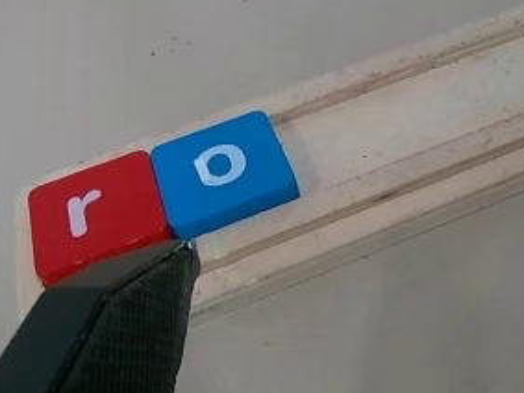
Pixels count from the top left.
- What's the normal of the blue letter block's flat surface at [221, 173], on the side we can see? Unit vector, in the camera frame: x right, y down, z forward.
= x=-0.22, y=-0.68, z=-0.70
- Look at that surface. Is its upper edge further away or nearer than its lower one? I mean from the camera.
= Further away.
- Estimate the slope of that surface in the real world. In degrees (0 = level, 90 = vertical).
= 2 deg.
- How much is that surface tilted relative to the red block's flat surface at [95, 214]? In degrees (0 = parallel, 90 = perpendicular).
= 2 deg.
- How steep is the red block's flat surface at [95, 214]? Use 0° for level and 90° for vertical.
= 2 deg.
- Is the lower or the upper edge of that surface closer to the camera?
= Lower.
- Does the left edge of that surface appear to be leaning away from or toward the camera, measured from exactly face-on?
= Away.
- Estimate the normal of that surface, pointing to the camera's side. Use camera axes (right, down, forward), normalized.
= x=-0.25, y=-0.66, z=-0.71
